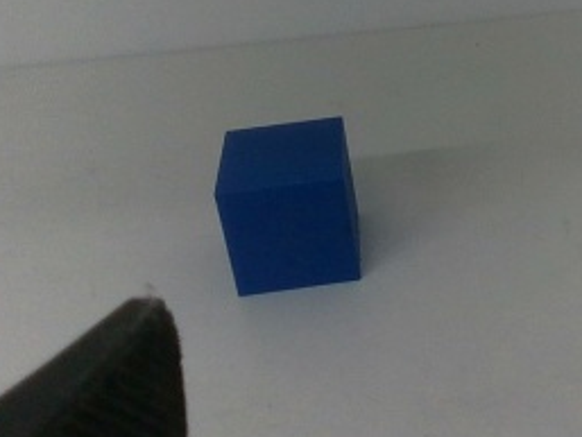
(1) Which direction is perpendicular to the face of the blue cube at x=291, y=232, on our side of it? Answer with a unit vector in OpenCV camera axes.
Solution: x=0.03, y=0.60, z=-0.80
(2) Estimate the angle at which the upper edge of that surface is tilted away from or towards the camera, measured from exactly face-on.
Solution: 37 deg towards the camera
